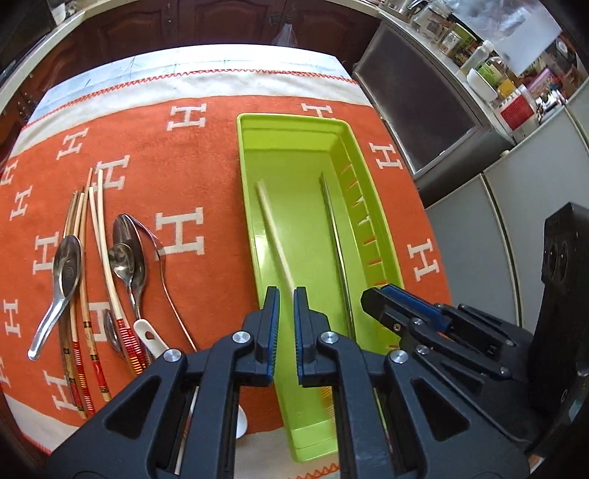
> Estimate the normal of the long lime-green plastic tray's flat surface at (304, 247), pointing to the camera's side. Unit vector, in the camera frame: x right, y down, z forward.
x=0.26, y=-0.31, z=-0.92
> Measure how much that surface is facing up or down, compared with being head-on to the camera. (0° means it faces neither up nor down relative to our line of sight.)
17° up
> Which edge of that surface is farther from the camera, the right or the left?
the right edge
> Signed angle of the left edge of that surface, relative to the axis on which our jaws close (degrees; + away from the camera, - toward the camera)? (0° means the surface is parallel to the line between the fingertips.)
-13
